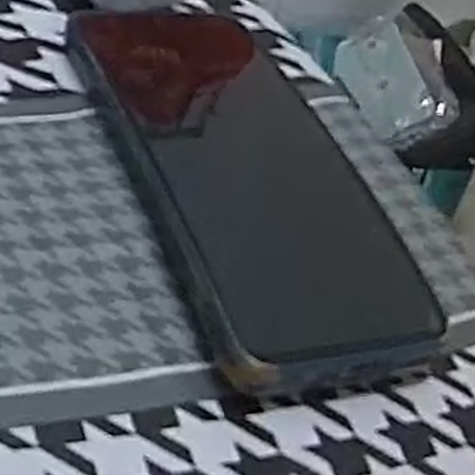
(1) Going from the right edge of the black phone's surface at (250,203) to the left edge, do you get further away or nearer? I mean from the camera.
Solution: Nearer.
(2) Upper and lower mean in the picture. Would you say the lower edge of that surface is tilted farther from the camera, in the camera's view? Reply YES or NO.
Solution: NO
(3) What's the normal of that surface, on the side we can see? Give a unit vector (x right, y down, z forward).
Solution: x=0.30, y=-0.73, z=-0.61
